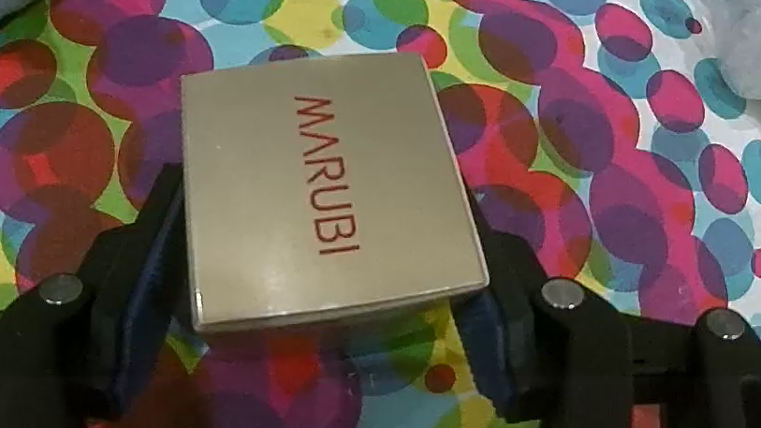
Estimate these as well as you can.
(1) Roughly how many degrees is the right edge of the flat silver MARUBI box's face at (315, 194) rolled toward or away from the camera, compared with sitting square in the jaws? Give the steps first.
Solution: Normal (right, down, forward): [0.10, -0.34, -0.94]
Line between the fingertips: [0.99, -0.02, 0.12]
Result: 0°
